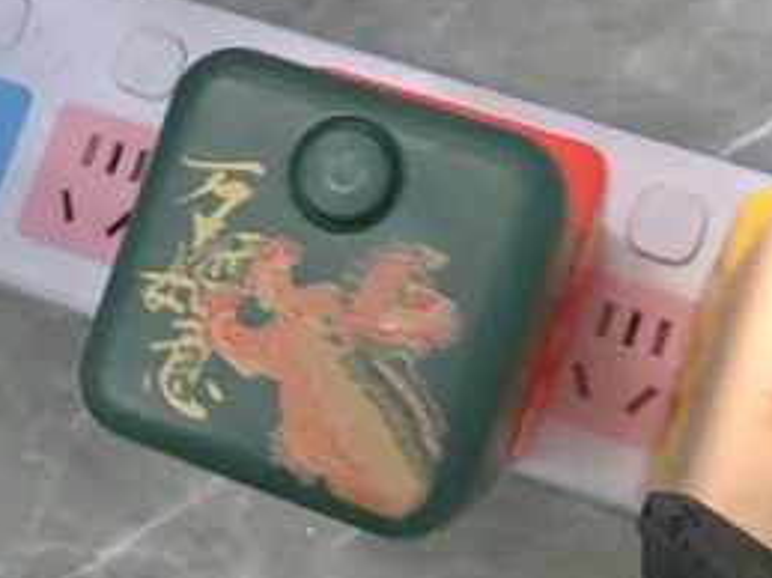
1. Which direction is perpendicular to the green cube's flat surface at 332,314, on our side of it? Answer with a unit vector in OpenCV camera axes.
(-0.15, -0.12, -0.98)
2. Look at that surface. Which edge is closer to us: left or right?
the right edge
